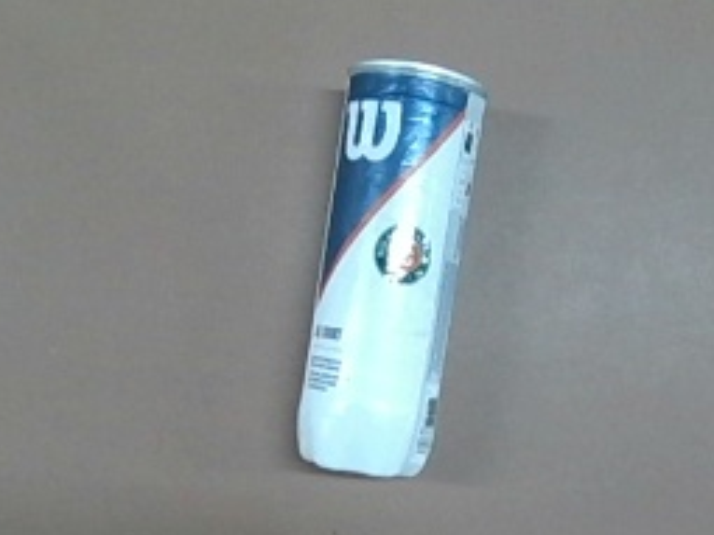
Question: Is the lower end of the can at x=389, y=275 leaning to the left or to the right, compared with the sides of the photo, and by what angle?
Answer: to the left by 9 degrees

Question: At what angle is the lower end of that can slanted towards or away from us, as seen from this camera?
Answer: towards us by 3 degrees

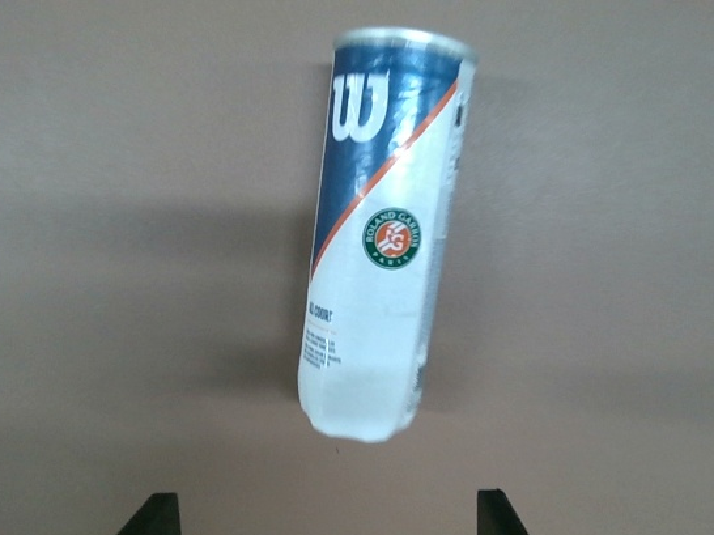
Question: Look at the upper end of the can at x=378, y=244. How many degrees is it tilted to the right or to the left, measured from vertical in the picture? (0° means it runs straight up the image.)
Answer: to the right by 9 degrees

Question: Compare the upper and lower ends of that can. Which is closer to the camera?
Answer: the upper end

